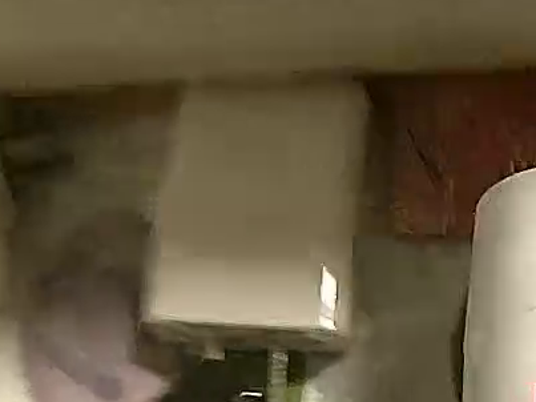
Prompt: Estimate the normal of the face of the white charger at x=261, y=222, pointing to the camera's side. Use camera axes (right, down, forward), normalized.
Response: [-0.15, -0.42, -0.89]

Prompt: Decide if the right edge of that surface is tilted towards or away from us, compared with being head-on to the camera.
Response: Towards.

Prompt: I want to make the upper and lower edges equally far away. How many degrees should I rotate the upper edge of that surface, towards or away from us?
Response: Turn it towards us by 24°.

